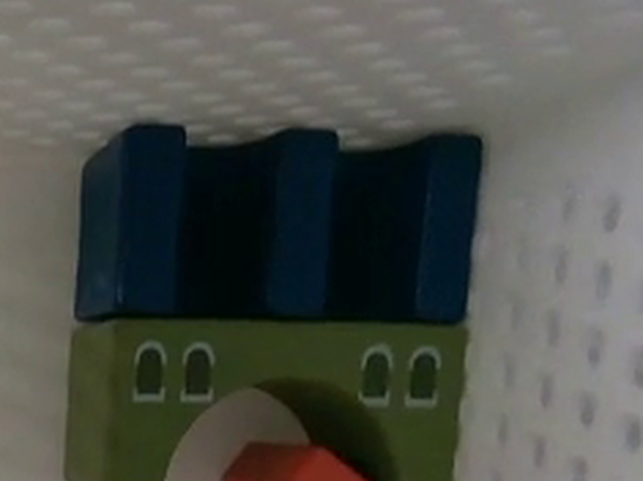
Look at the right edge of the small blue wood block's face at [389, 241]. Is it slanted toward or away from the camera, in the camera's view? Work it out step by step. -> Normal (right, down, forward): x=-0.55, y=-0.14, z=-0.83
Result: toward
